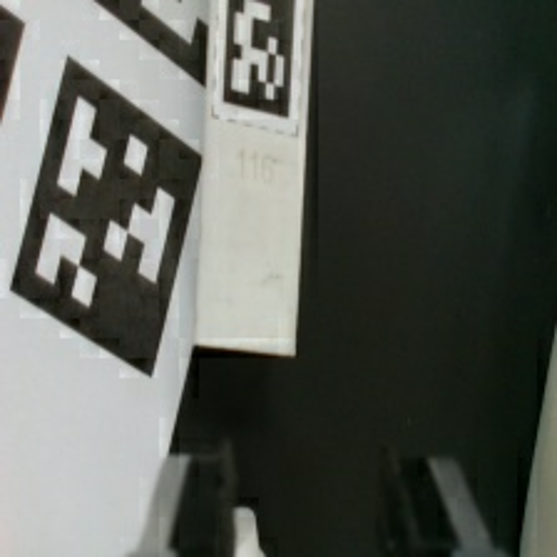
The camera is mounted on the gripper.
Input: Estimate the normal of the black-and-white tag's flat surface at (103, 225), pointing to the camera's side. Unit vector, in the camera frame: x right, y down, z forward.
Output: [0.18, 0.04, -0.98]
